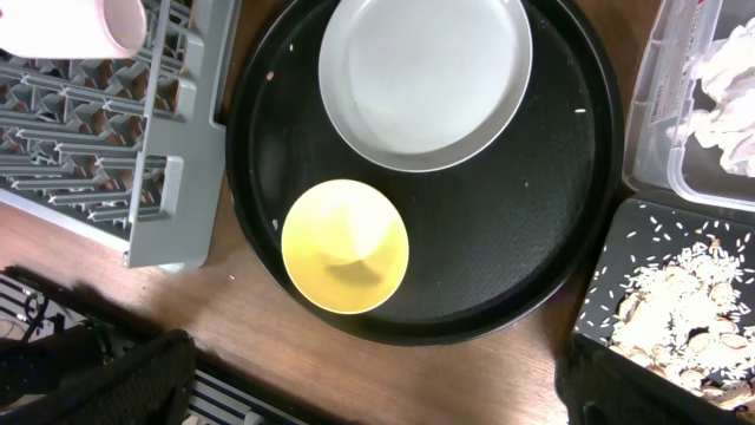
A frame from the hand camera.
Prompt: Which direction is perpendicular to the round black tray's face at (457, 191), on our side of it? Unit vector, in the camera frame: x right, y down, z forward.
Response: [-0.27, 0.10, -0.96]

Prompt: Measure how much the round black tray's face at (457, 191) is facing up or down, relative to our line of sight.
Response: 3 degrees down.

